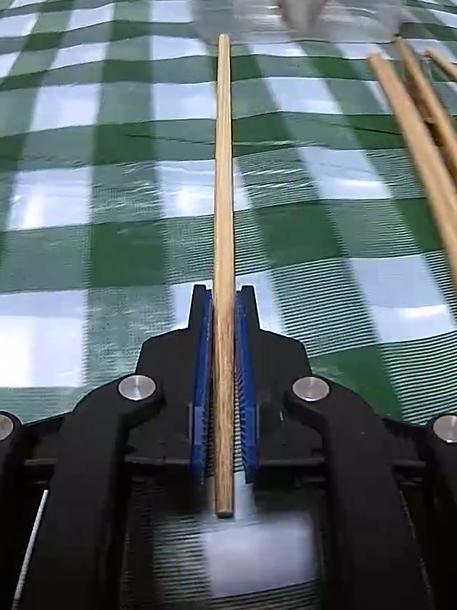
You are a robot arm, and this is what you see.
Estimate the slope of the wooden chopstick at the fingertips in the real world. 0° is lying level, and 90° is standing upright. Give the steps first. Ends: upper x=223, y=34; lower x=224, y=517
Axis, lower to upper (right, down, forward): x=-0.01, y=-0.83, z=0.55
Up: x=0.04, y=-0.53, z=-0.85
Result: 1°
